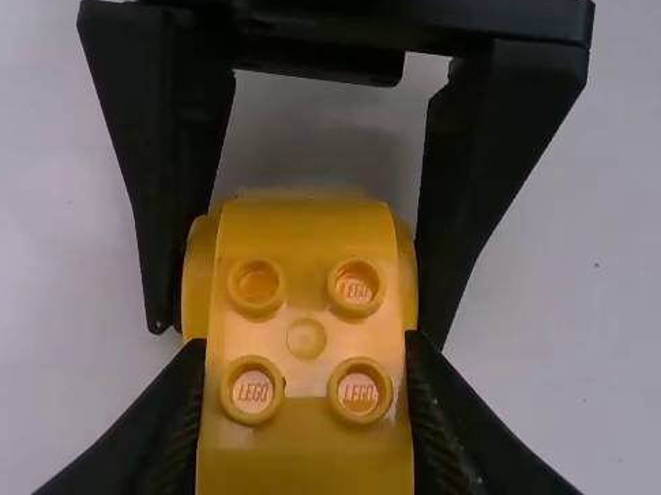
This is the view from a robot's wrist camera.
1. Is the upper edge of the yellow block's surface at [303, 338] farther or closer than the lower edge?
Farther.
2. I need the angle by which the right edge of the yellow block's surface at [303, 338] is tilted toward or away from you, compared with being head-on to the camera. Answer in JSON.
{"direction": "away", "degrees": 2}
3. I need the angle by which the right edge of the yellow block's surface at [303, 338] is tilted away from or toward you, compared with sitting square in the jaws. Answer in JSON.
{"direction": "away", "degrees": 2}
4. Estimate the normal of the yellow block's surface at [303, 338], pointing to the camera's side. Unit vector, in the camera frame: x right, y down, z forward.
x=0.07, y=-0.42, z=-0.90
